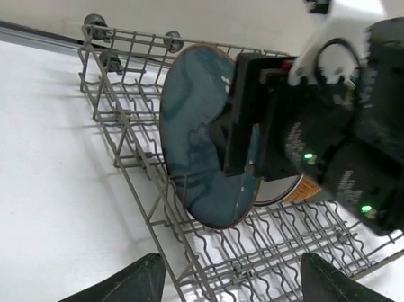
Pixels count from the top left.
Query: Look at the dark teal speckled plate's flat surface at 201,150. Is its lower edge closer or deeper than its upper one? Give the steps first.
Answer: Normal (right, down, forward): (-0.77, 0.14, -0.62)
Result: Deeper
